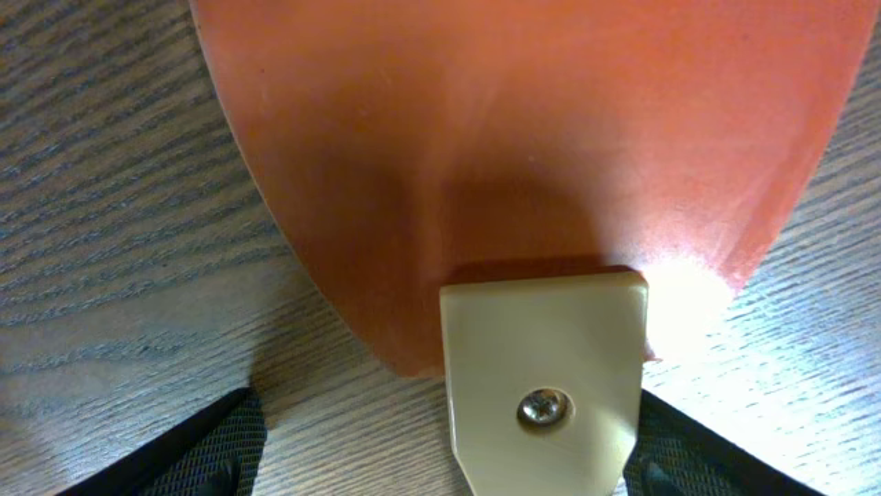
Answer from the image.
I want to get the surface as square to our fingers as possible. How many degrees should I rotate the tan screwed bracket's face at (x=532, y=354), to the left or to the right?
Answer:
0 degrees
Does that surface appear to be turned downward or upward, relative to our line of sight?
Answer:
Downward
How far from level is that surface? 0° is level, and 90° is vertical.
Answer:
1 degree
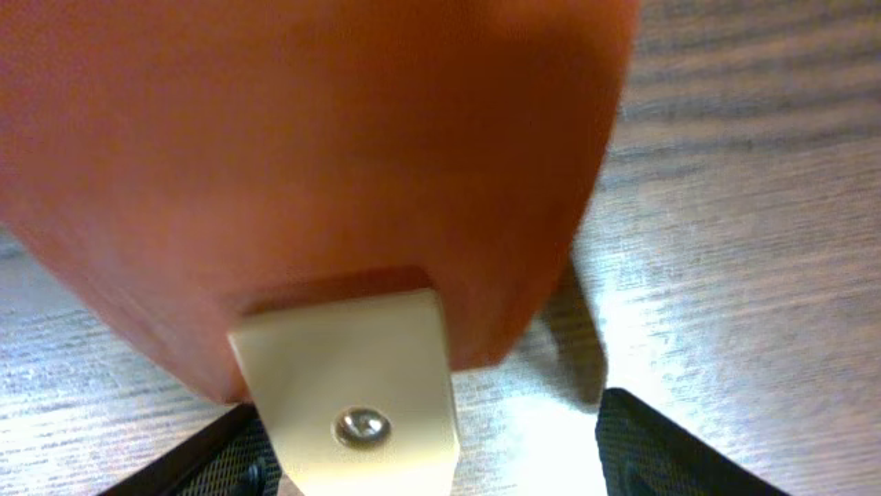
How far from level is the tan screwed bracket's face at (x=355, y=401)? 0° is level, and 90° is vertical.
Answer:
0 degrees
